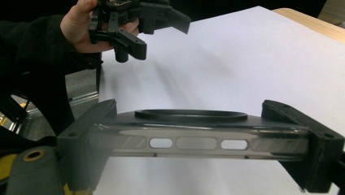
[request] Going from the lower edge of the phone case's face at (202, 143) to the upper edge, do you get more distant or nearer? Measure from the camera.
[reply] nearer
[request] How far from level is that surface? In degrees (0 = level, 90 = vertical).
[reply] 57 deg
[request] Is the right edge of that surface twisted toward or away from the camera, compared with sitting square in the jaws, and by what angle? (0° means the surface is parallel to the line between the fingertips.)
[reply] toward the camera by 2 deg
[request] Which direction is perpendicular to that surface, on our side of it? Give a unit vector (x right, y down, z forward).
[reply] (-0.02, 0.19, -0.98)
